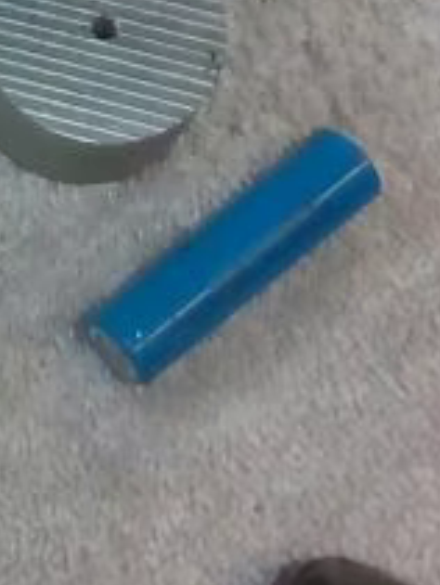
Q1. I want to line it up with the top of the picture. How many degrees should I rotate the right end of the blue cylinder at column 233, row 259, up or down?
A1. Turn it down by 39 deg

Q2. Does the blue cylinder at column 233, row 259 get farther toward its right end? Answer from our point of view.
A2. Yes

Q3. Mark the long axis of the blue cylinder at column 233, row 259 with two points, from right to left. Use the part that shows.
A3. column 366, row 152 and column 105, row 362

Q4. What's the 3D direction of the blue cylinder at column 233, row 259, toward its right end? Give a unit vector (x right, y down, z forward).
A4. x=0.72, y=-0.61, z=0.32

